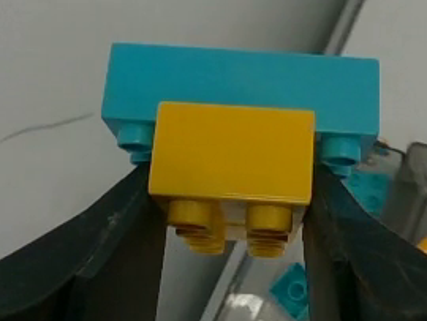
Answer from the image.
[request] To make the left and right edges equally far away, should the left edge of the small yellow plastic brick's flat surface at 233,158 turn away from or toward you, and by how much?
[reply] Turn it toward me by 4 deg.
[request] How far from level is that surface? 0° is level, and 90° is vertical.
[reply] 22 deg.
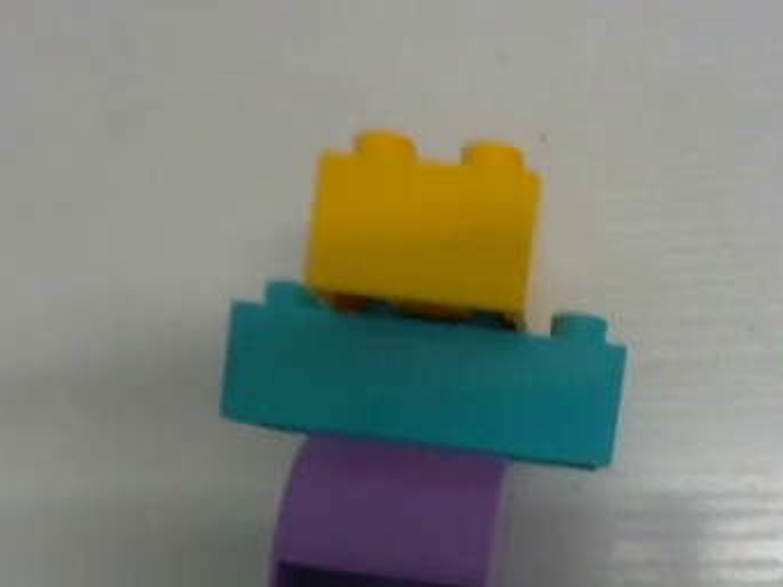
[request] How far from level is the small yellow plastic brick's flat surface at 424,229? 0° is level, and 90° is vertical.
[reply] 0 deg.
